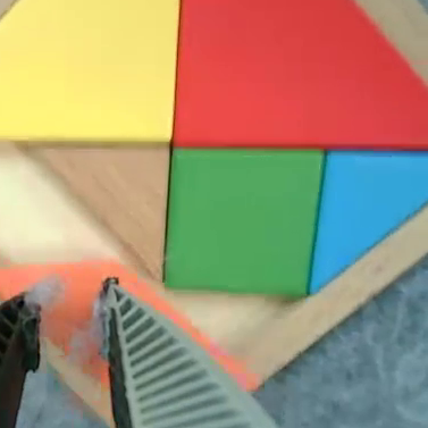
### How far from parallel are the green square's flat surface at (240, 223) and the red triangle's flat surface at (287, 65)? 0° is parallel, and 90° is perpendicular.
1°

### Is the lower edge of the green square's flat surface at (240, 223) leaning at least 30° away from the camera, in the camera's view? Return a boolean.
False

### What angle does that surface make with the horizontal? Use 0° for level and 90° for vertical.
3°

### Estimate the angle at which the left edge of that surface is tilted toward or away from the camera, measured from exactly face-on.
Toward by 12°

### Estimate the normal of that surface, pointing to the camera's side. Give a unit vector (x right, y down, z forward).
x=0.15, y=0.23, z=-0.96

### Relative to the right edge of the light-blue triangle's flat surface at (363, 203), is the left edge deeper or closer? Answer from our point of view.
Closer

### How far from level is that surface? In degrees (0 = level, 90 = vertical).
4°

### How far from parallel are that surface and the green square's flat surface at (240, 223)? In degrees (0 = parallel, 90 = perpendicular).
3°

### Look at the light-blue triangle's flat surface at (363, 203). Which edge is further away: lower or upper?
Lower

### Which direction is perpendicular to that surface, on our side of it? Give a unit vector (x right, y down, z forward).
x=0.10, y=0.19, z=-0.98

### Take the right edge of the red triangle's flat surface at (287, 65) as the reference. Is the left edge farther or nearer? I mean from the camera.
Nearer

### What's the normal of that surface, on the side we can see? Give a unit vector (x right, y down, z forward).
x=0.16, y=0.20, z=-0.97

